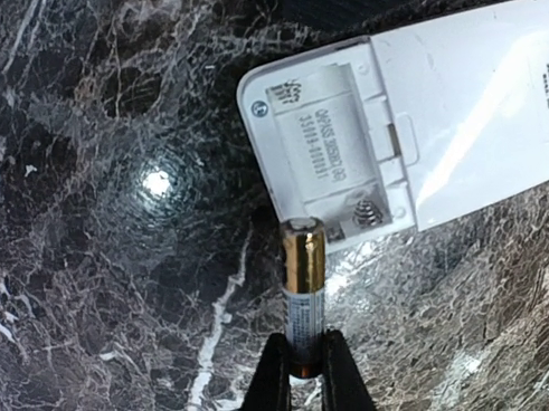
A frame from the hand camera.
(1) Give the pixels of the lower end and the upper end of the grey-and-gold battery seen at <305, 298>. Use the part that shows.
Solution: <303, 378> and <305, 218>
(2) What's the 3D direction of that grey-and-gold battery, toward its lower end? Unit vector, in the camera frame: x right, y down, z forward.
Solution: x=0.01, y=0.96, z=0.28
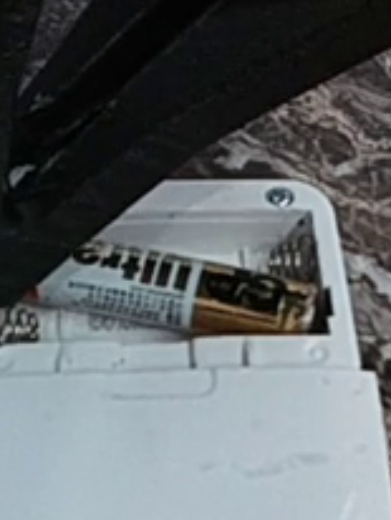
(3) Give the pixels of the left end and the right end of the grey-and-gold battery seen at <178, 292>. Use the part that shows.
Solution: <31, 273> and <324, 316>
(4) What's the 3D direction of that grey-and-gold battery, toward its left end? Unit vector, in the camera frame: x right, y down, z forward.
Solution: x=-0.98, y=-0.14, z=0.16
